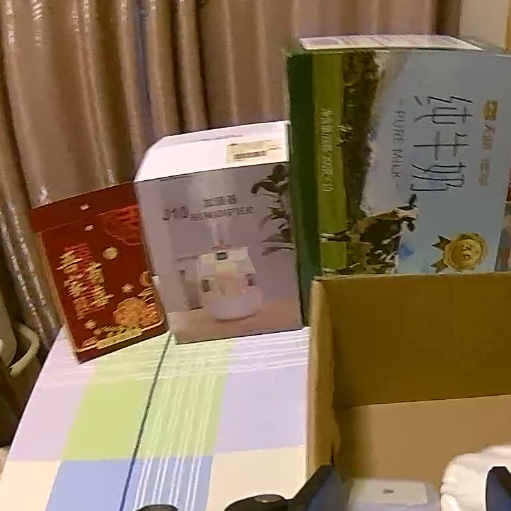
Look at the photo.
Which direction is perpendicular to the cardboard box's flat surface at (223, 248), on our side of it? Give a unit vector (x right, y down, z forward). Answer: (0.00, 0.49, -0.87)
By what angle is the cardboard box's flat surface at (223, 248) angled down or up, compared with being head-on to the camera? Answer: 29 deg down
